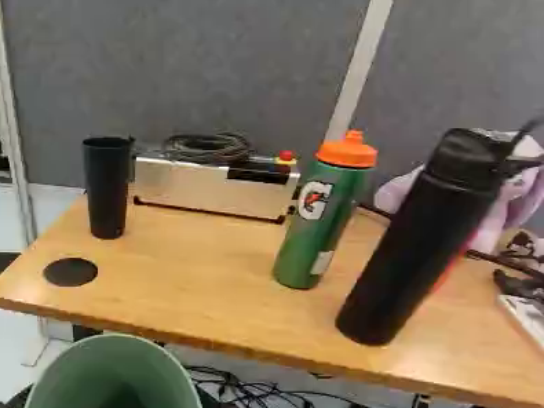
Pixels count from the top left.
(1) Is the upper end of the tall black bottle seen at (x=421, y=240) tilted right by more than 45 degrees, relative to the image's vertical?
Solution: nope
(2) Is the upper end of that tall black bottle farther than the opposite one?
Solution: nope
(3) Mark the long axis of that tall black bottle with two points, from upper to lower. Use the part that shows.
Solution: (x=497, y=111) and (x=357, y=340)
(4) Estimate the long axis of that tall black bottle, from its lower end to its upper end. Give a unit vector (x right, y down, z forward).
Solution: (0.21, -0.92, -0.32)
